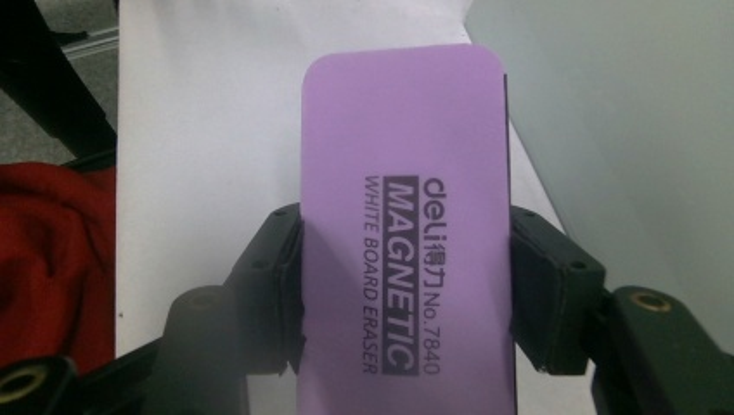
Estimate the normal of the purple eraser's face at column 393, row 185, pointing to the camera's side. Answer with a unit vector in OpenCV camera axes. (-0.17, -0.07, -0.98)
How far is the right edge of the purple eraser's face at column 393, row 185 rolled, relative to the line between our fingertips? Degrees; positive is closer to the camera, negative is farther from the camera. 10
